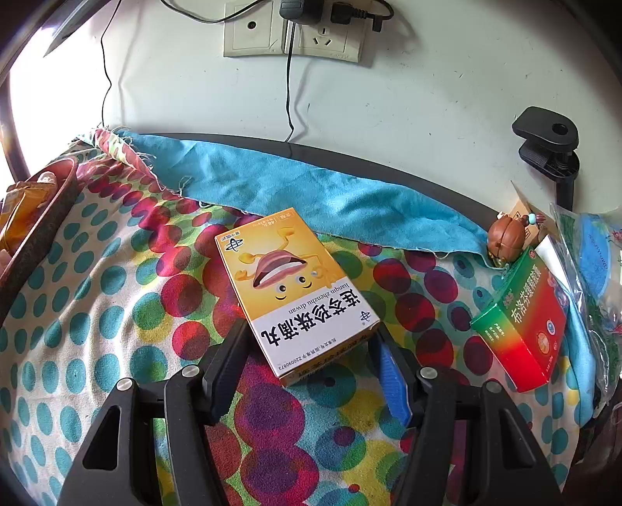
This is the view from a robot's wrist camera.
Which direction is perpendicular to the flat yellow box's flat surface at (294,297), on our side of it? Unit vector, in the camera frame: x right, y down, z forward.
(0.01, -0.63, -0.78)

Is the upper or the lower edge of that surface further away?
The upper edge.

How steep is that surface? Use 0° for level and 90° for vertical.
6°.

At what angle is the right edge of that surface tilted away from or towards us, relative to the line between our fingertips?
0°.

